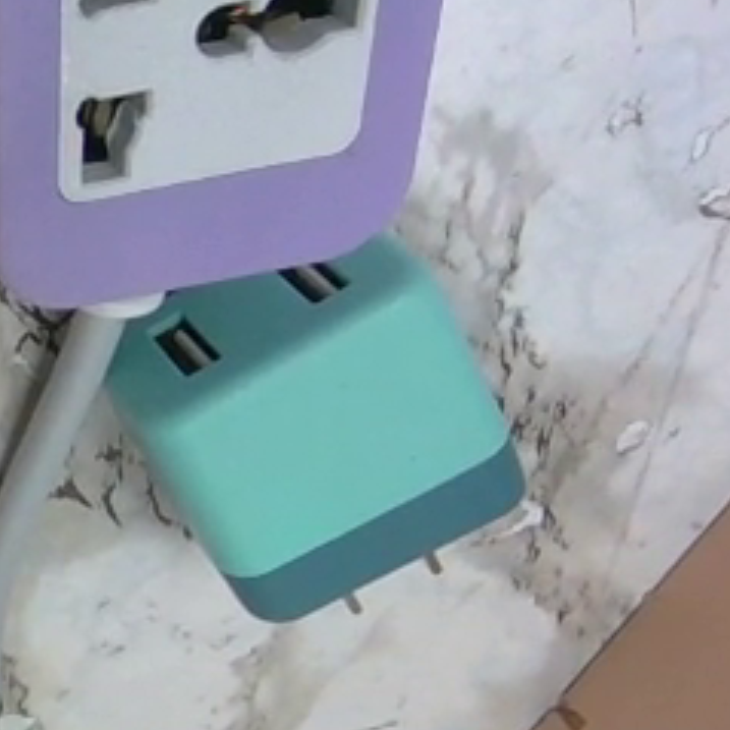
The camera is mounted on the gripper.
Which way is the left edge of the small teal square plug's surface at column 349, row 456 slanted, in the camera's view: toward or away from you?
toward me

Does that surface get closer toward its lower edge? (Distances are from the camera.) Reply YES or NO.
NO

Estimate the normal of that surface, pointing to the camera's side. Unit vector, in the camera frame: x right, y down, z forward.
[0.47, 0.47, -0.74]

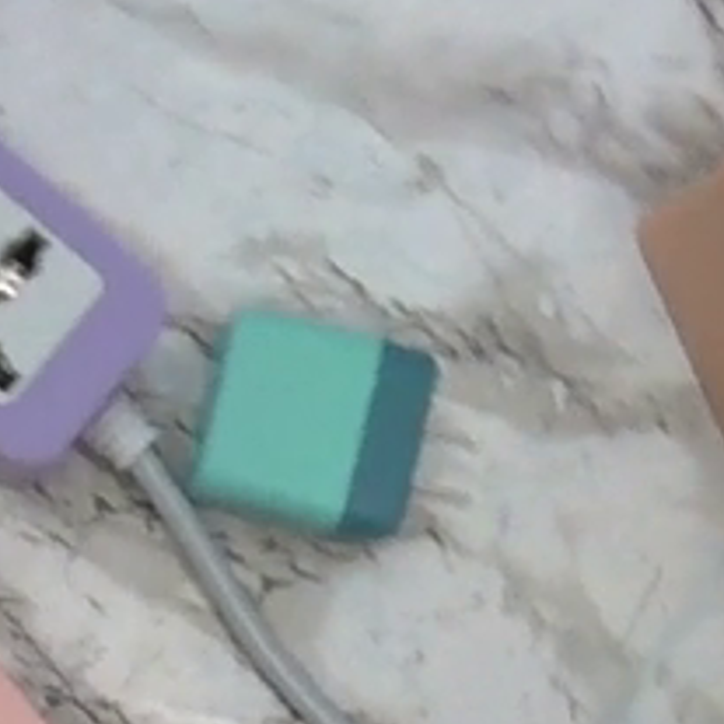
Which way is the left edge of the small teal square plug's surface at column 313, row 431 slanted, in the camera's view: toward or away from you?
toward me

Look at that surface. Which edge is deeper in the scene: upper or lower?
the upper edge

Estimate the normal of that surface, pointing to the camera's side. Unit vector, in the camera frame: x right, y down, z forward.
[0.22, -0.23, -0.95]

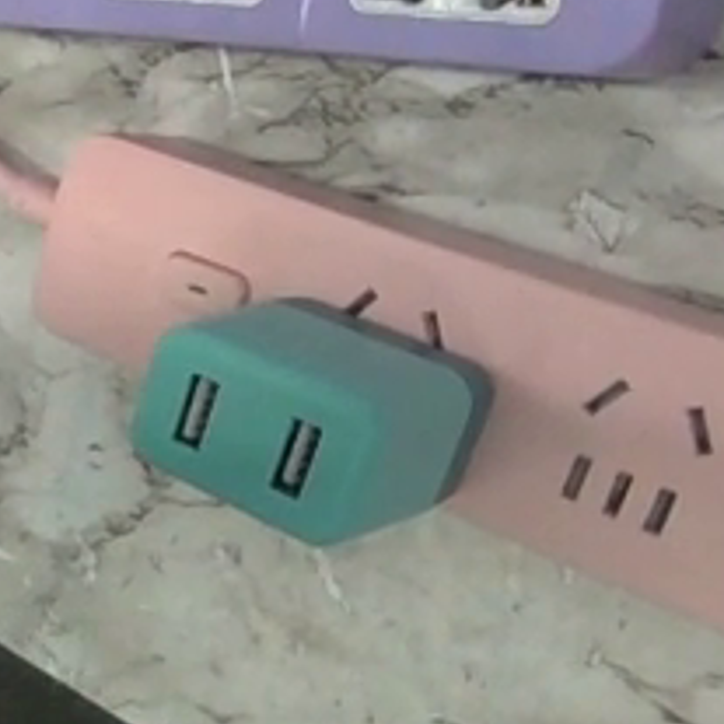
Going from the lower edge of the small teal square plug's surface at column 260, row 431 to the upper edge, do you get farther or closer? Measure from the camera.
closer

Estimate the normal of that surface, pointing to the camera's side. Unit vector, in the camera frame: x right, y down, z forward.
[-0.41, 0.16, -0.90]

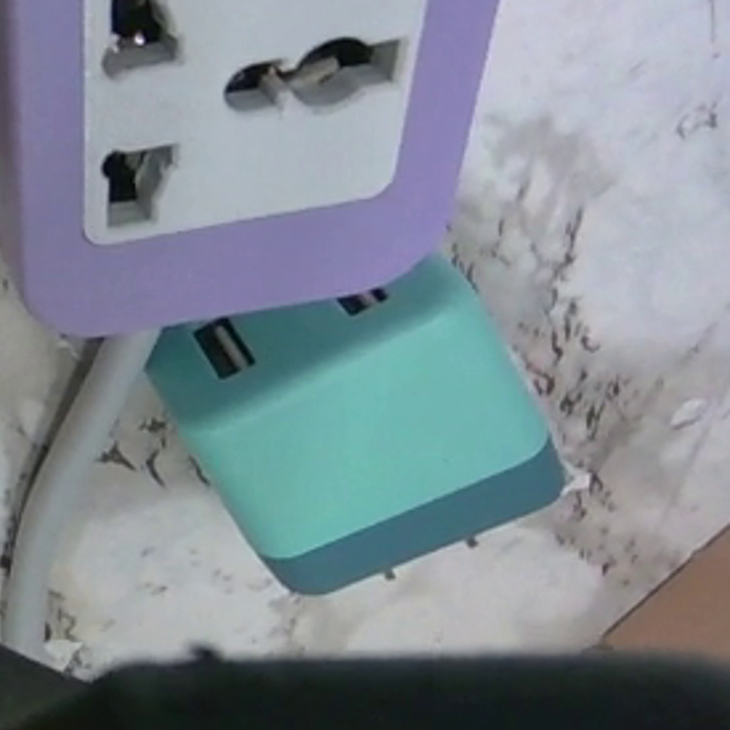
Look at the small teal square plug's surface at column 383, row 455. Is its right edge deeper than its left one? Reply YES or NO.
YES

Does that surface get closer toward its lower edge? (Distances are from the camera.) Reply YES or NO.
NO

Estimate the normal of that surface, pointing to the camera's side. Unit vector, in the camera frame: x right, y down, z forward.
[0.40, 0.58, -0.71]

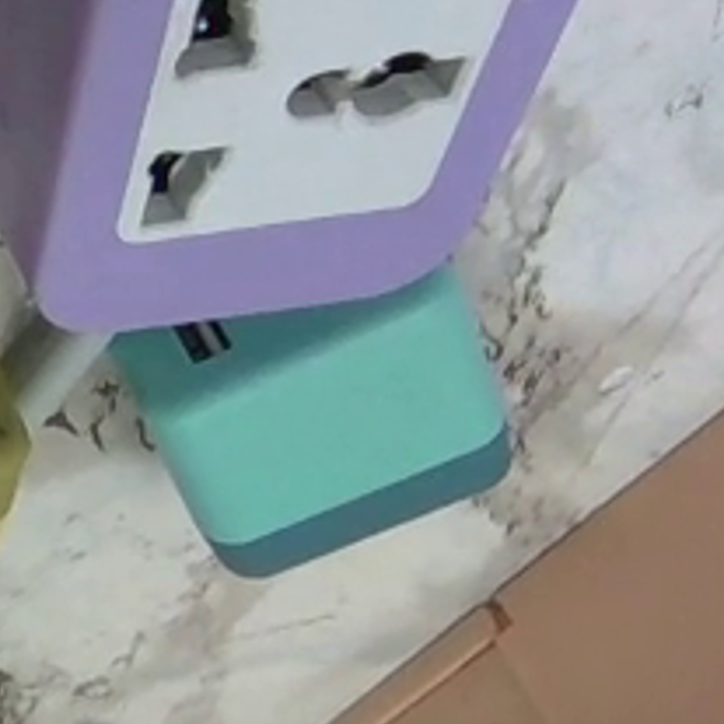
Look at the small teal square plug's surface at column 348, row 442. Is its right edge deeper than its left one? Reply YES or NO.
YES

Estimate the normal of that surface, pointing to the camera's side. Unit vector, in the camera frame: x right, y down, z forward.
[0.42, 0.68, -0.60]

